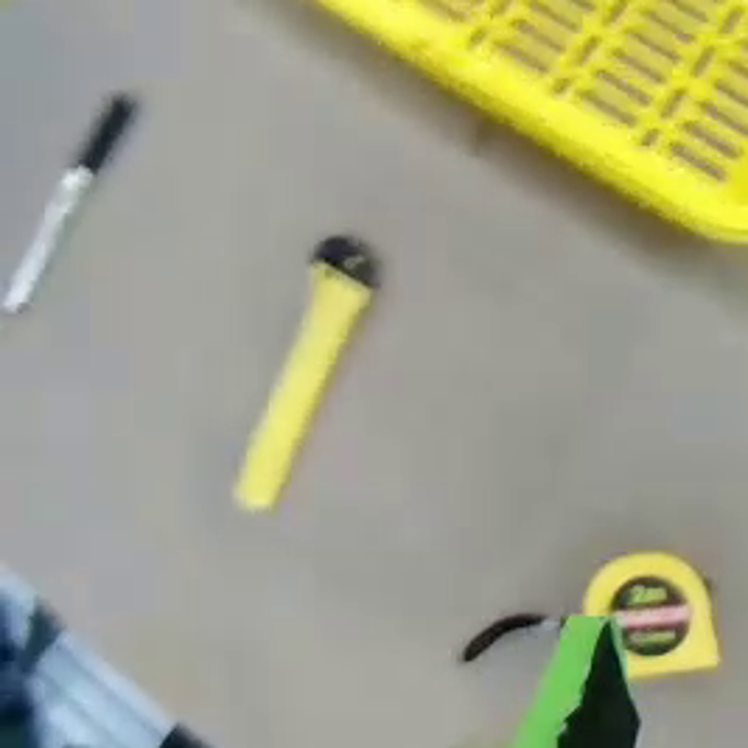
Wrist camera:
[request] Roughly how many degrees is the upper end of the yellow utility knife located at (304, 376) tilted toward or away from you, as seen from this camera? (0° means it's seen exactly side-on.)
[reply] 7° toward me.
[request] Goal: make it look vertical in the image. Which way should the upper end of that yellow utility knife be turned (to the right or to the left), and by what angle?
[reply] Turn it 22° to the left.
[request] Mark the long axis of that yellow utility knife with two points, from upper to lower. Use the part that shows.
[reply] (363, 242) and (252, 512)
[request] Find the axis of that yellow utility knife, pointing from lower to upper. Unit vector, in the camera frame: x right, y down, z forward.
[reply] x=0.41, y=-0.91, z=-0.10
